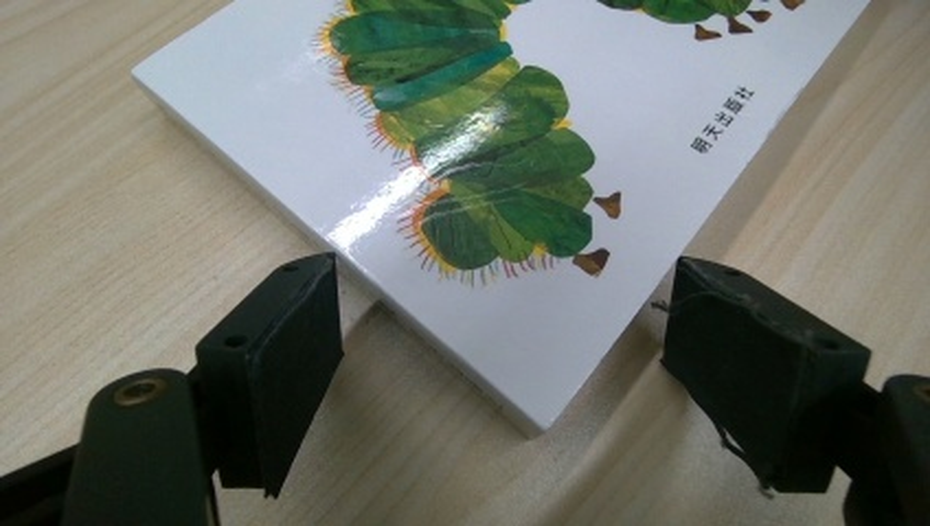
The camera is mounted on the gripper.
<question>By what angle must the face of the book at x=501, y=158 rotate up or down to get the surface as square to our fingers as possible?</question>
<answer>Turn it 40 degrees down</answer>
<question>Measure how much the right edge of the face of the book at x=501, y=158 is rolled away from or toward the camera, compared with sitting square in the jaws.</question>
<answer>2 degrees away</answer>
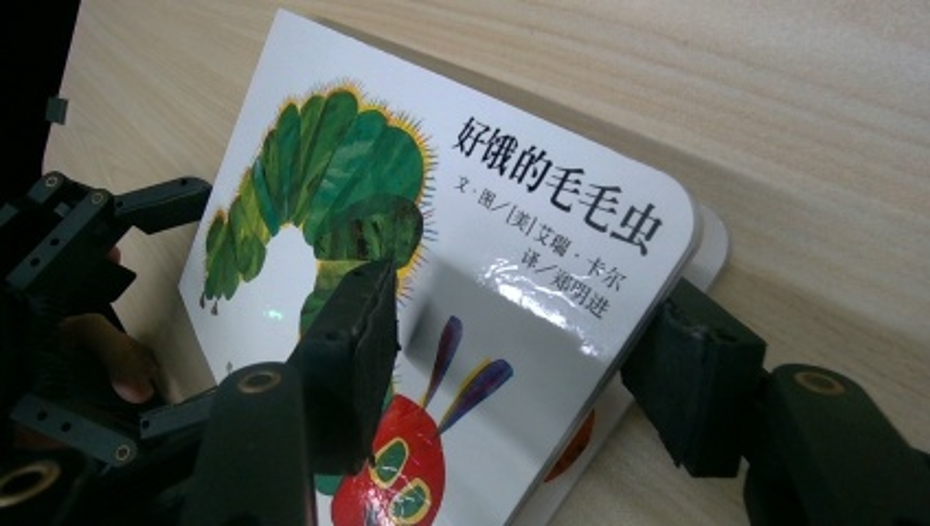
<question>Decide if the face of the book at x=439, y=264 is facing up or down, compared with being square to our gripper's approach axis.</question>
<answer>Up</answer>
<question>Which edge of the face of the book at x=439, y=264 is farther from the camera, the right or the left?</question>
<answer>Left</answer>
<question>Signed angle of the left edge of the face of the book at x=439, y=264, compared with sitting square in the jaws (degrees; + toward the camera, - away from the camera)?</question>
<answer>-34</answer>
